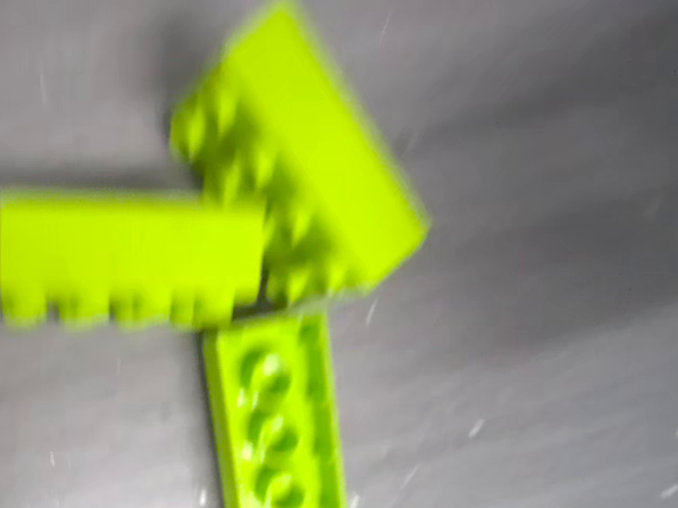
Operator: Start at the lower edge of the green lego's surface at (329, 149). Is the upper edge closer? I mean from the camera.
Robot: no
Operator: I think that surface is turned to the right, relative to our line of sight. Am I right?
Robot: yes
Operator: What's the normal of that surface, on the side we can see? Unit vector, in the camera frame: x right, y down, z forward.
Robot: x=0.59, y=-0.15, z=-0.79
